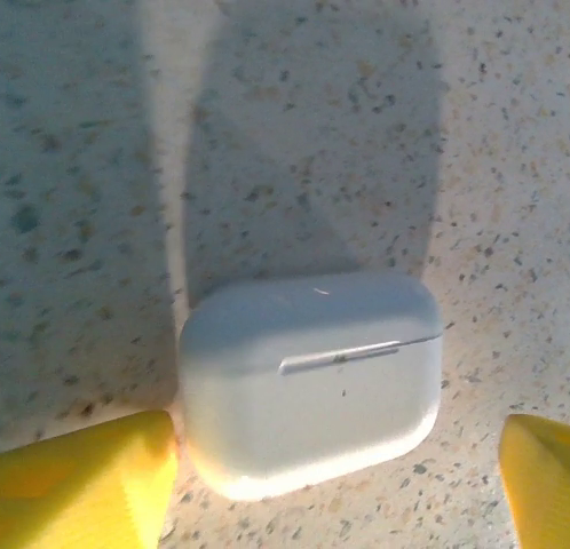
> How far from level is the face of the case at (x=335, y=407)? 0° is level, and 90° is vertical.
1°
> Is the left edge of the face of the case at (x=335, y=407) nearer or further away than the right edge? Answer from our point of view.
nearer
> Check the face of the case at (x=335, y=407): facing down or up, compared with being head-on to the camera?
down
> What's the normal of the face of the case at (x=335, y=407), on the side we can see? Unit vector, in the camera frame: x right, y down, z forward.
(0.35, 0.14, -0.93)
